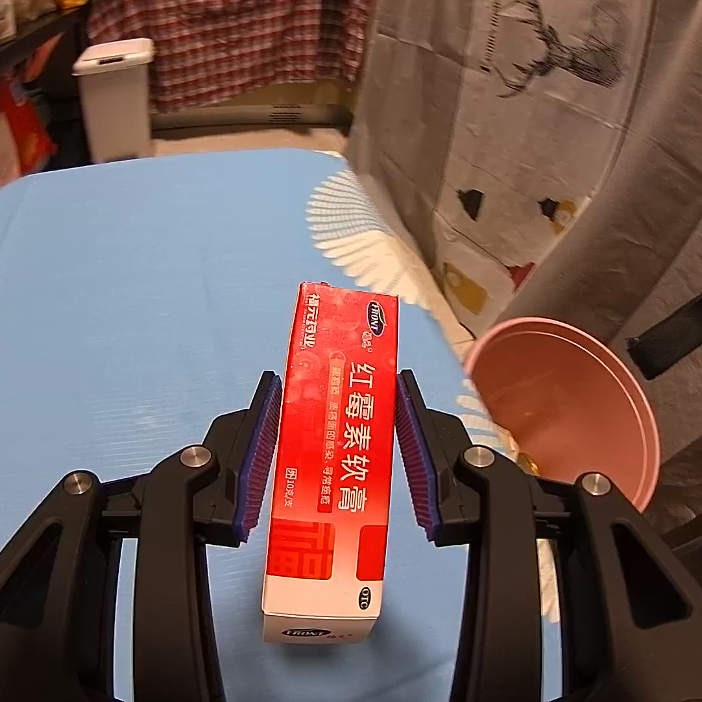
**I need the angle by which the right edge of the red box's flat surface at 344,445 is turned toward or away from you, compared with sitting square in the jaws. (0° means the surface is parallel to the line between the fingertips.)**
away from me by 8 deg

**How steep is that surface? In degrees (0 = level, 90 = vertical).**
11 deg

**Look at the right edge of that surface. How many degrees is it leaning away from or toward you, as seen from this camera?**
away from me by 10 deg

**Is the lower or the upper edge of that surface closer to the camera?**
the lower edge

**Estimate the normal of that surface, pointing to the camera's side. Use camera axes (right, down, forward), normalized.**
[0.18, -0.42, -0.89]

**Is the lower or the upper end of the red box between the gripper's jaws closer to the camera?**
the lower end

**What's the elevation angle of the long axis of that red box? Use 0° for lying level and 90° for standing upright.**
10 deg

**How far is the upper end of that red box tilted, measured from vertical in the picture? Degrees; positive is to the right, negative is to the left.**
5

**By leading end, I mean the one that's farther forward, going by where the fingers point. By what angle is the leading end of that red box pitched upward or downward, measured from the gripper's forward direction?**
upward by 39 deg

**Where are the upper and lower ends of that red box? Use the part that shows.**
347,285 and 318,646

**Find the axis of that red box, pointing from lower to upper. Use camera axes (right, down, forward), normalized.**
[0.06, -0.90, 0.44]

